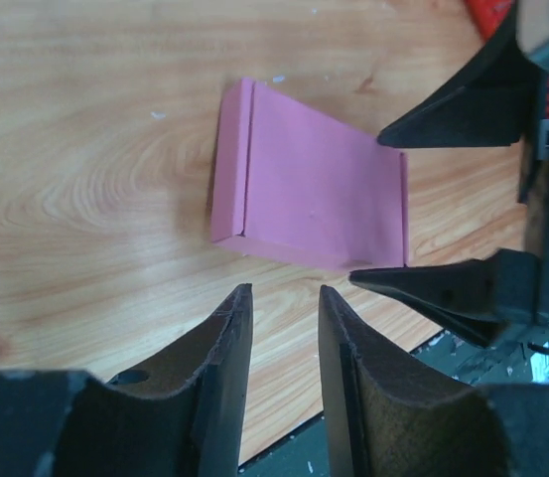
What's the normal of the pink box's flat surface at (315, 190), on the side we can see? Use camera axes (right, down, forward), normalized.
x=0.58, y=-0.13, z=-0.81

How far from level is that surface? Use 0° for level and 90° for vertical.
10 degrees.

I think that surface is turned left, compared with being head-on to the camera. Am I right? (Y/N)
N

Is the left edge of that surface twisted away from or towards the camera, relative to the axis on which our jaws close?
Towards the camera.

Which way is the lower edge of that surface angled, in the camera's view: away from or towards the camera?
Towards the camera.

